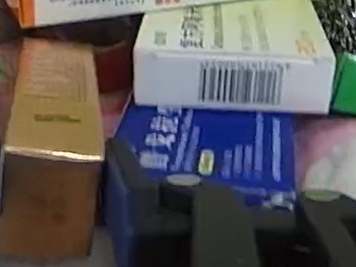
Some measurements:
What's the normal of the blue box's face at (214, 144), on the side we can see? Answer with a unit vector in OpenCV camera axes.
[0.10, -0.82, -0.56]
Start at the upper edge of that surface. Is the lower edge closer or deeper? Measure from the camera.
Closer.
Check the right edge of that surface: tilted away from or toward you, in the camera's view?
Away.
